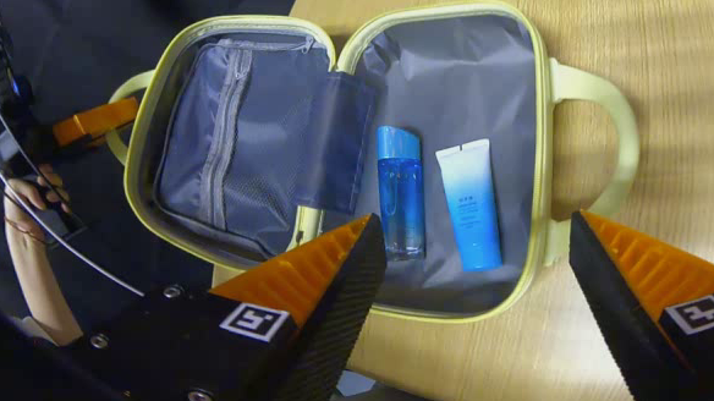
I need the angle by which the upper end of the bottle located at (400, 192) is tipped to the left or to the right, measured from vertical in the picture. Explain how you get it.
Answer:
Ends: upper (397, 126); lower (405, 259)
Result: 4° to the left
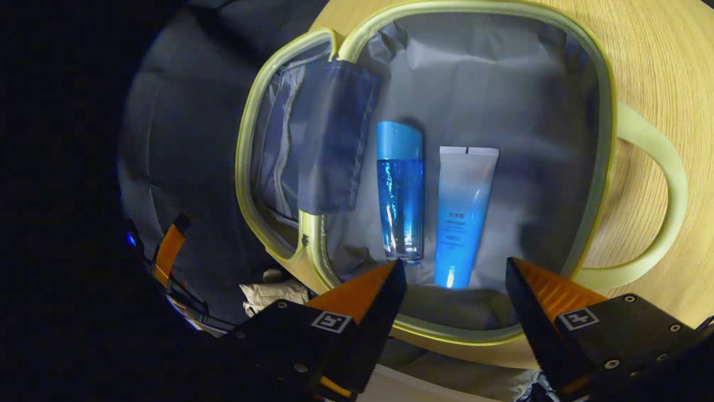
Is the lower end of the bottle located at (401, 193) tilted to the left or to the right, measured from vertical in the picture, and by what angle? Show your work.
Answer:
Ends: lower (405, 264); upper (401, 121)
Result: 2° to the right
